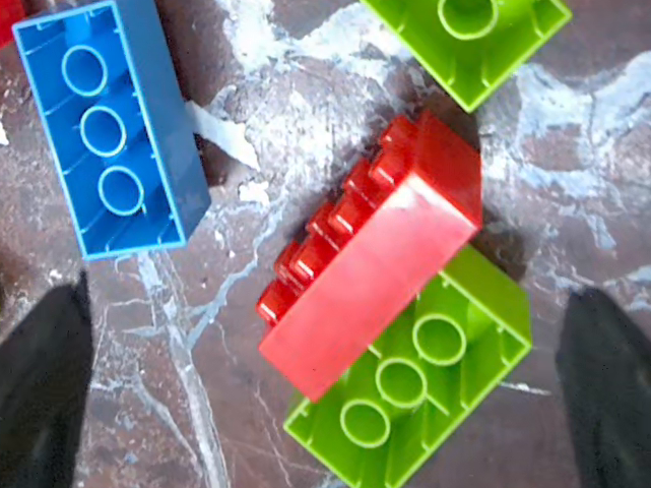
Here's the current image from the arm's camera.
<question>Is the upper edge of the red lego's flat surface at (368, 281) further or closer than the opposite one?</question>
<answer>closer</answer>
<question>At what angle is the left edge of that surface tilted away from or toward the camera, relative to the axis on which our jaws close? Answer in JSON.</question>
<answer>{"direction": "away", "degrees": 15}</answer>
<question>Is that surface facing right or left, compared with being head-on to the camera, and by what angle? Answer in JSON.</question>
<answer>{"direction": "left", "degrees": 13}</answer>
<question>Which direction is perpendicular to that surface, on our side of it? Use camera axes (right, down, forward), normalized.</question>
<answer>(-0.23, 0.52, -0.82)</answer>
